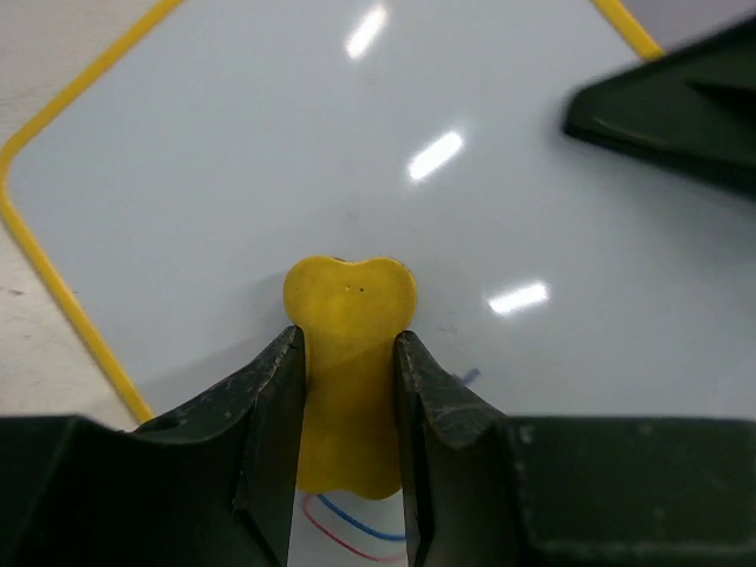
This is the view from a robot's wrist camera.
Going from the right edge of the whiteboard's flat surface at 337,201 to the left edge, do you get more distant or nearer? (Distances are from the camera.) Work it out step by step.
Normal (right, down, forward): (-0.20, 0.05, -0.98)
Result: More distant
